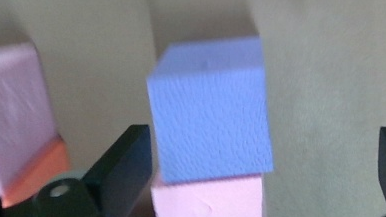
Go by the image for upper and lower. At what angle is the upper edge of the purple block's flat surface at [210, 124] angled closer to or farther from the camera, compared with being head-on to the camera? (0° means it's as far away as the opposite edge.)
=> Closer by 28 degrees
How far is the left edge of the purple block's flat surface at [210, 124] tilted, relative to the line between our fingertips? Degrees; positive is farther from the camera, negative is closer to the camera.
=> -7
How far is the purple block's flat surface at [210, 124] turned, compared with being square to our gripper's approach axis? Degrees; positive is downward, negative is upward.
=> 6
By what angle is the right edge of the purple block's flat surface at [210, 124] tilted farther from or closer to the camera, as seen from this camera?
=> Closer by 4 degrees
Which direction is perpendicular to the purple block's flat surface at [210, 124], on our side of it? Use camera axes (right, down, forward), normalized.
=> x=-0.10, y=0.44, z=-0.89
